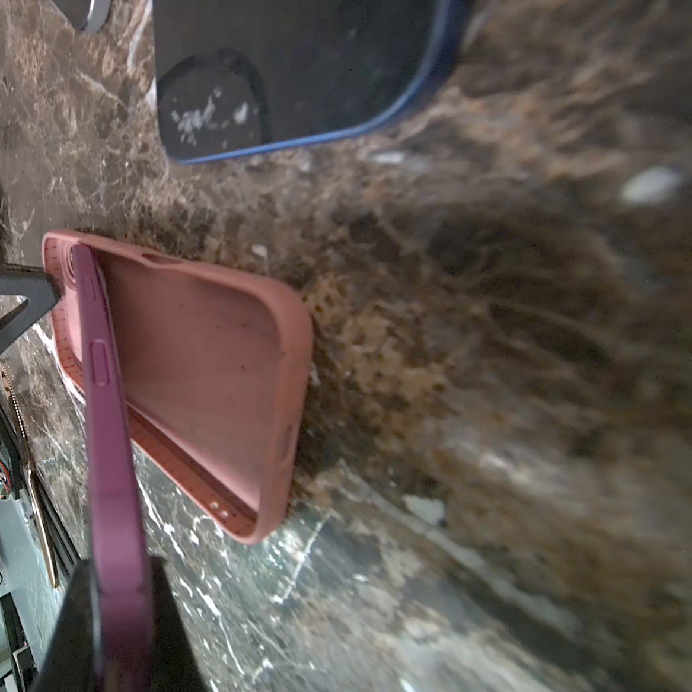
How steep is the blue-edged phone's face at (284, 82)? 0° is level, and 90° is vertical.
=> 1°
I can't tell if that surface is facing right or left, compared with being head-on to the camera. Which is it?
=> left
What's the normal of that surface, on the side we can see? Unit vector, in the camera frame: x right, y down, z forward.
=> (-0.52, 0.21, -0.83)
